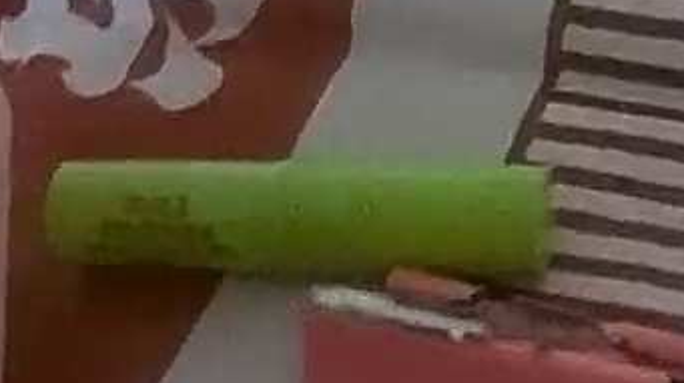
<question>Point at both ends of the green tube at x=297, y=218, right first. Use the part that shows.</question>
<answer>x=550, y=223 and x=44, y=215</answer>
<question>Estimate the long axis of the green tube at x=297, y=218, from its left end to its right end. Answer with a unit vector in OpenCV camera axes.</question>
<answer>x=0.96, y=0.02, z=-0.28</answer>
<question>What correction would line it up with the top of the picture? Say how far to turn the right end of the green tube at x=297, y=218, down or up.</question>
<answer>Turn it 1° up</answer>
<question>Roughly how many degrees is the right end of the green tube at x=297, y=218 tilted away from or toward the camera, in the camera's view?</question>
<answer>19° toward</answer>
